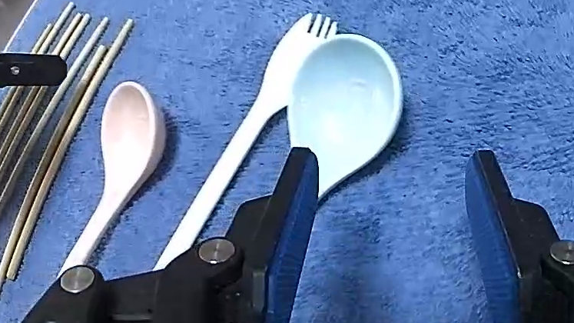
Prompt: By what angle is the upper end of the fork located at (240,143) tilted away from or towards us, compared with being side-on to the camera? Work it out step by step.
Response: Ends: upper (321,12); lower (164,275)
Axis, lower to upper (right, down, forward): (0.50, -0.86, 0.05)
Result: away by 2 degrees

